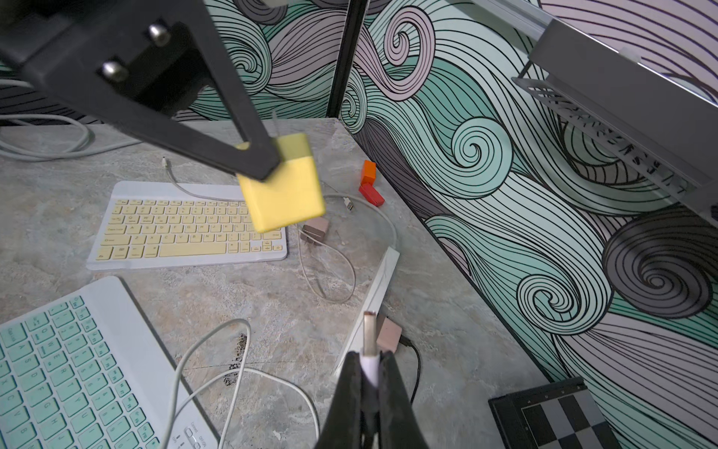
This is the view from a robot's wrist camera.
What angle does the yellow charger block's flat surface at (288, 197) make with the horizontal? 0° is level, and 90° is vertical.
47 degrees
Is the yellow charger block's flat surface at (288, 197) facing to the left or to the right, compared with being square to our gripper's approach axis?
right
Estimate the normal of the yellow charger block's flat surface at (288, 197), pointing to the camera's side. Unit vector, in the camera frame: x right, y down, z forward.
[0.34, 0.15, -0.93]
